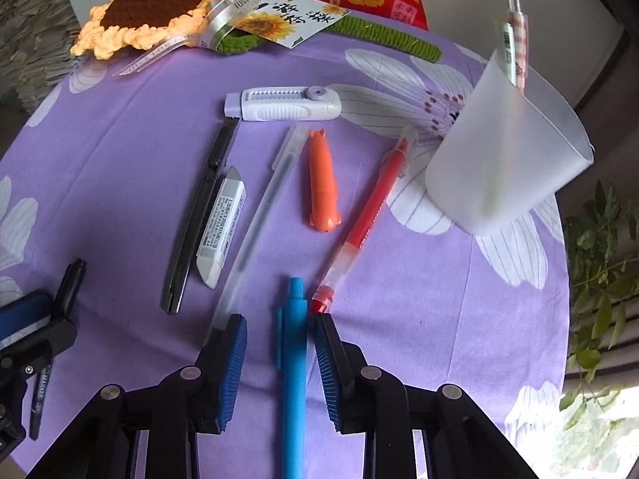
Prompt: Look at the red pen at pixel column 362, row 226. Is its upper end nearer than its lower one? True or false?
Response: false

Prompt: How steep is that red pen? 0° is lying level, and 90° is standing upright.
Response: 3°

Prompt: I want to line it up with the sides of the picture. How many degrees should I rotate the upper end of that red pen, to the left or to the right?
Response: turn it left by 28°

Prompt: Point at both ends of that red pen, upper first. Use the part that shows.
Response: column 406, row 138 and column 313, row 313

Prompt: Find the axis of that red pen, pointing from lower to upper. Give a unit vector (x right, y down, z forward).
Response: [0.49, -0.81, 0.33]

